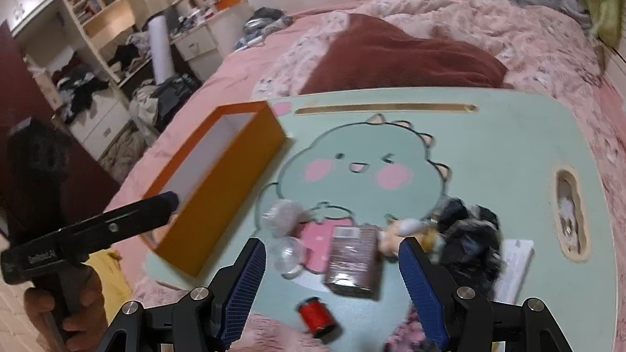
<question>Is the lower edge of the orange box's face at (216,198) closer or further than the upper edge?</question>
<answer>Further</answer>
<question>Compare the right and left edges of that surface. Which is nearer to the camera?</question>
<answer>Left</answer>
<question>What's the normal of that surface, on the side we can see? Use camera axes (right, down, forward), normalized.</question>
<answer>[0.80, 0.16, -0.58]</answer>
